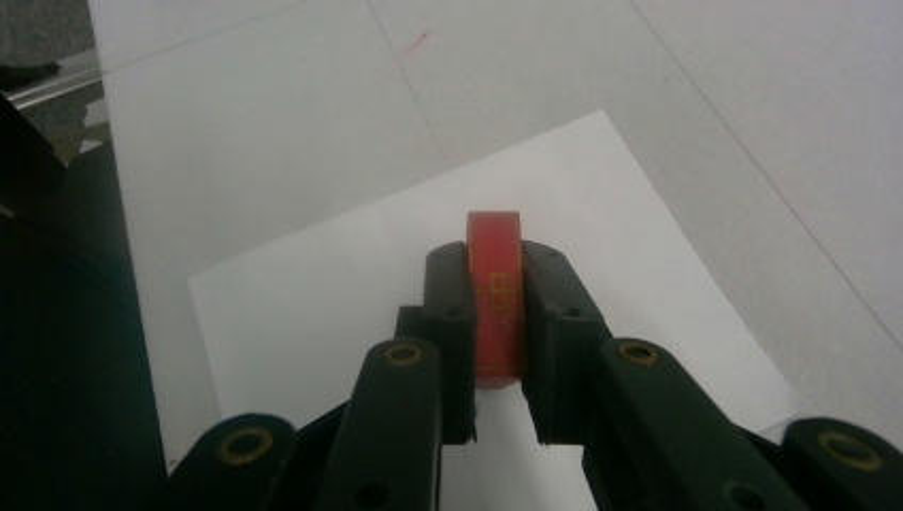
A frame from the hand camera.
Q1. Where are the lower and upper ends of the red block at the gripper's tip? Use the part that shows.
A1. (504, 388) and (492, 211)

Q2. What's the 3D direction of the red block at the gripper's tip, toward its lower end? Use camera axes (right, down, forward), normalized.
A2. (0.03, 0.92, -0.39)

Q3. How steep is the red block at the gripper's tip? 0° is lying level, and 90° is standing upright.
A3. 3 degrees

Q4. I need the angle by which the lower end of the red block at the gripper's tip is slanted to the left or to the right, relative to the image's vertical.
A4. Right by 4 degrees

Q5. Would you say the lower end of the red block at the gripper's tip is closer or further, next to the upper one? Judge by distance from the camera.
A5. Closer

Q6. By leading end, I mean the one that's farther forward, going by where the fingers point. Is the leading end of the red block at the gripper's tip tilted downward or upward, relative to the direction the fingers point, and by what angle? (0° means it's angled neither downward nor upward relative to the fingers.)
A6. Up by 49 degrees

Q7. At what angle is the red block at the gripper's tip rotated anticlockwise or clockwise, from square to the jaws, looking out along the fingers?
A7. Anticlockwise by 2 degrees

